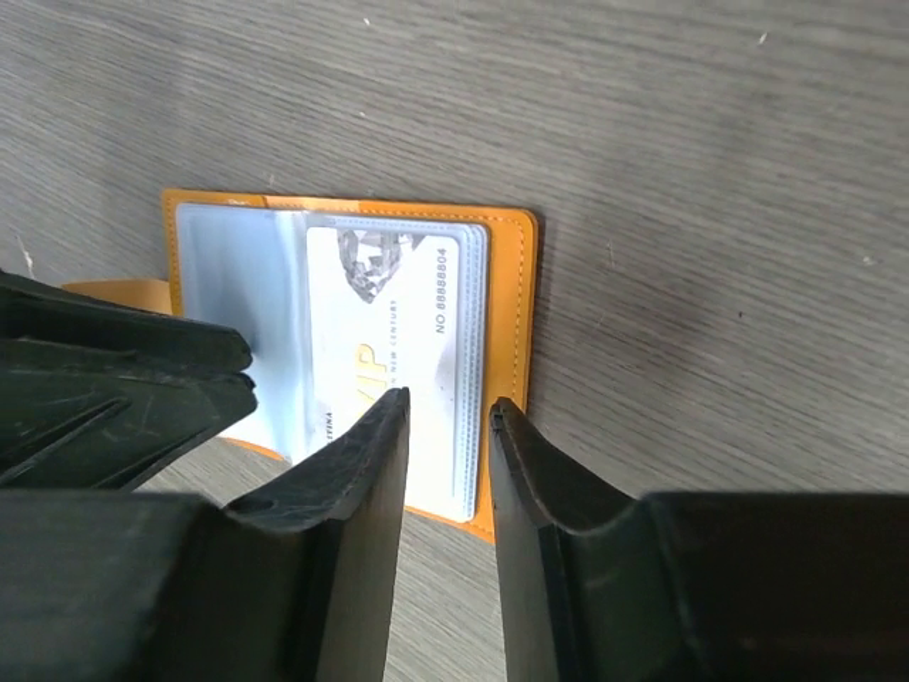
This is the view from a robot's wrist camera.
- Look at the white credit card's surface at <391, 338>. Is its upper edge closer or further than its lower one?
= Closer
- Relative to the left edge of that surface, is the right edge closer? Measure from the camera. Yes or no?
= Yes
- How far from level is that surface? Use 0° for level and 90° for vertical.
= 1°
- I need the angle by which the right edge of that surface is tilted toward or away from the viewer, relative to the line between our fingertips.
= Toward the viewer by 28°
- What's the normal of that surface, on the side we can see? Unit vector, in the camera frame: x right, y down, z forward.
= (-0.47, 0.24, -0.85)
